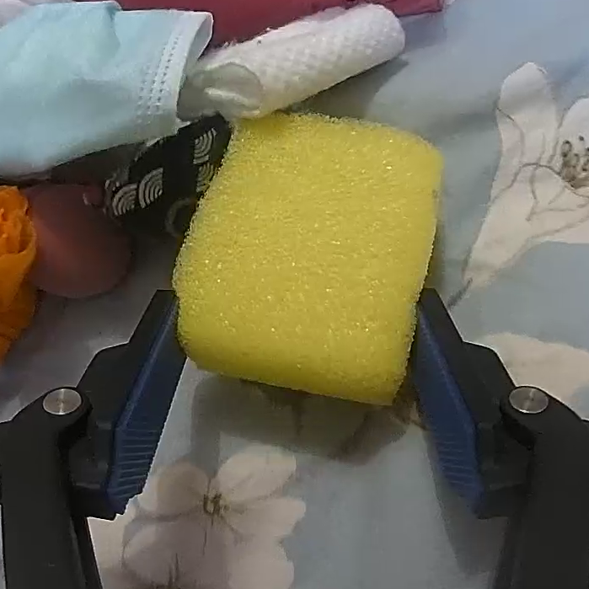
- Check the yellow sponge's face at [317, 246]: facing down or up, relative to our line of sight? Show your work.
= Normal (right, down, forward): (-0.11, -0.36, -0.93)
Result: up
